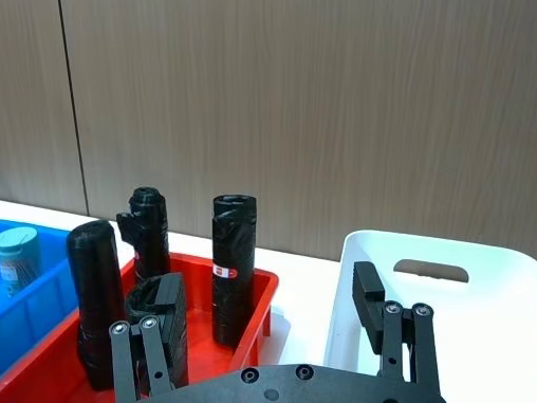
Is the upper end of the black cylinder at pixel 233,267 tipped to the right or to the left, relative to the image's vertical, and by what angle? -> 2° right
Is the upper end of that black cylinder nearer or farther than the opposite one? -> nearer
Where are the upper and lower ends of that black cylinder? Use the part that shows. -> 235,194 and 231,346
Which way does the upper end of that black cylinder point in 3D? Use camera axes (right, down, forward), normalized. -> x=0.04, y=-0.95, z=-0.30
